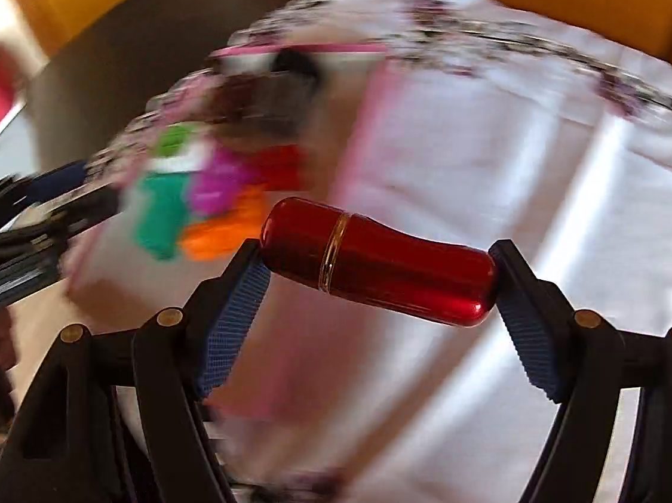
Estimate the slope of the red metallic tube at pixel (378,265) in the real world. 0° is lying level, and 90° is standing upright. 12 degrees
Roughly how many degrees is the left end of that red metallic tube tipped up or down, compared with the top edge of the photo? up by 19 degrees
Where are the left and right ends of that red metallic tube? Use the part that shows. (265,221) and (494,300)
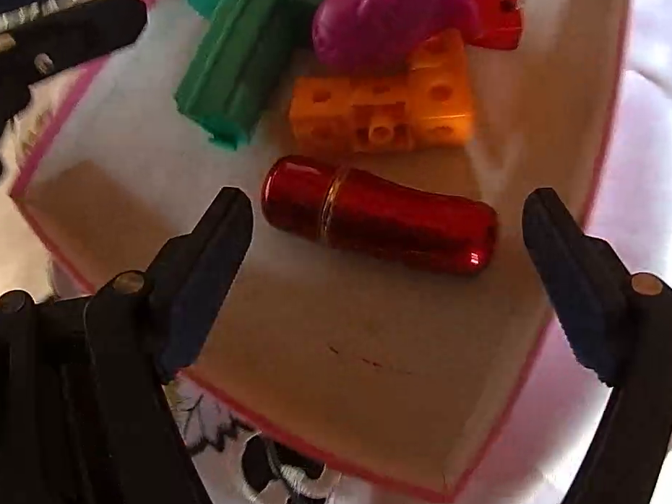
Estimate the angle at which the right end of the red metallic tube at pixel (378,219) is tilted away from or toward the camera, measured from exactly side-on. toward the camera by 7 degrees
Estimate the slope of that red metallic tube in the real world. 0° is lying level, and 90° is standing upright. 3 degrees
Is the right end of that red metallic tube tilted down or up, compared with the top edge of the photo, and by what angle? down by 16 degrees
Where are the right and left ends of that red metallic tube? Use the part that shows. (494,249) and (263,183)
